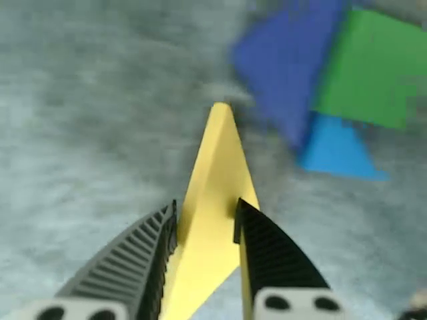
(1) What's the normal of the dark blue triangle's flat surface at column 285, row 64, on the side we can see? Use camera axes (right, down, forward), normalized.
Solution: (0.11, 0.45, -0.89)
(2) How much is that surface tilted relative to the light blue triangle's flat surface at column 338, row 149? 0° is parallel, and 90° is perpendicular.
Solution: 5 degrees
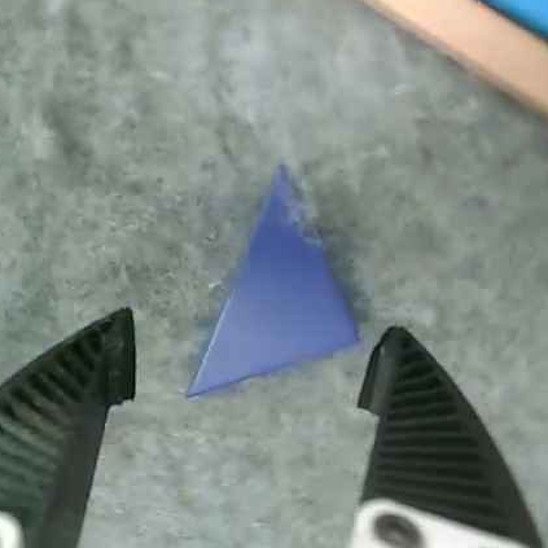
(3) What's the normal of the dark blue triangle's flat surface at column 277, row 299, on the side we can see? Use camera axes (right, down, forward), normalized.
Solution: (-0.08, 0.25, -0.97)
